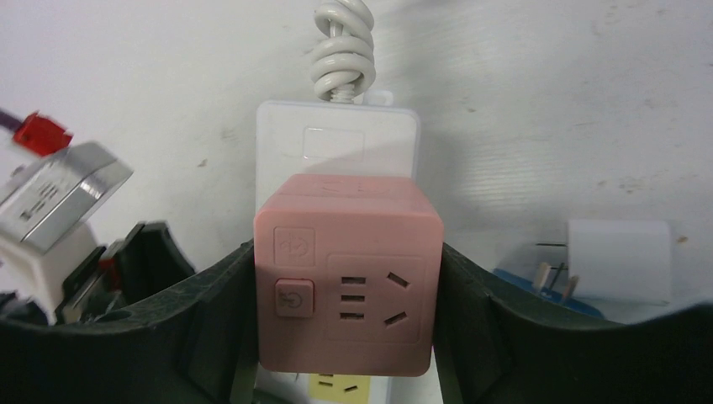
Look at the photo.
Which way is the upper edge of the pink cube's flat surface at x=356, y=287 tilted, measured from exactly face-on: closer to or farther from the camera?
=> Closer
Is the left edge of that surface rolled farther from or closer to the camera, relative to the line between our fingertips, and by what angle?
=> 2 degrees farther
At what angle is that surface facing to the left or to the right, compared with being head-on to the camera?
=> 2 degrees left
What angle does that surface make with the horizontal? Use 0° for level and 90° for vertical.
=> 25 degrees
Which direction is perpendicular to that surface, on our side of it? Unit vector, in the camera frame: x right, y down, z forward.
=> x=-0.03, y=0.17, z=-0.99
